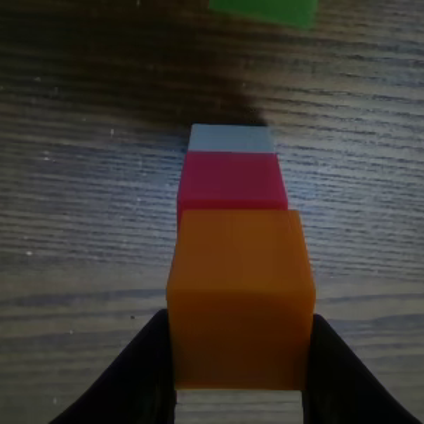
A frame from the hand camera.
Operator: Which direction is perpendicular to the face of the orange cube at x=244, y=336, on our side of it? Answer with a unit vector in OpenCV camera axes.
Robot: [-0.05, 0.42, -0.91]
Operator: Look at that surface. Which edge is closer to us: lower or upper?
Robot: Upper
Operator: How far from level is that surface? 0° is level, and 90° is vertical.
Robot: 7°
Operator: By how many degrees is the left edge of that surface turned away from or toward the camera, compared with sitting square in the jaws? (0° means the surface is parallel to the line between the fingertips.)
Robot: 3° toward
